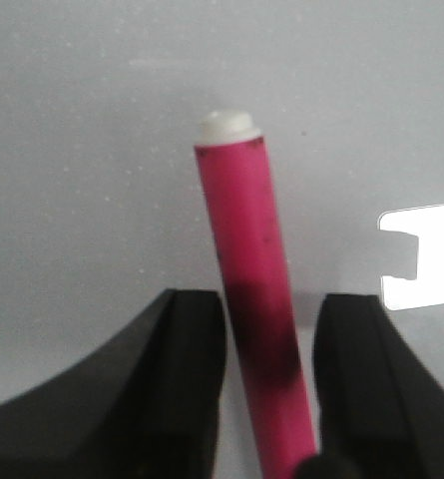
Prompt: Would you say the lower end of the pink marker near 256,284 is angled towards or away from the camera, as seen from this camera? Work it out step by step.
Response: Ends: lower 290,478; upper 225,110
Axis, upper to lower (right, down, forward): (0.18, 0.92, 0.35)
Result: Away

